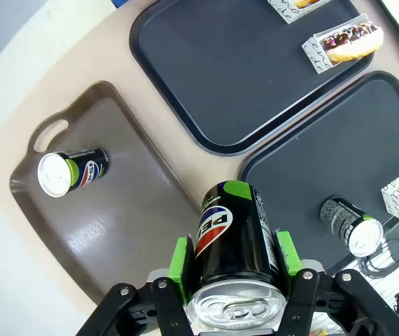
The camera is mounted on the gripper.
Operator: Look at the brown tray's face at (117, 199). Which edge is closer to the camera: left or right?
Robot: right
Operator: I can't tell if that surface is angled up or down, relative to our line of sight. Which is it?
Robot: down
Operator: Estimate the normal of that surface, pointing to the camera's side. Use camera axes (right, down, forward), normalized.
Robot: x=-0.07, y=0.18, z=-0.98
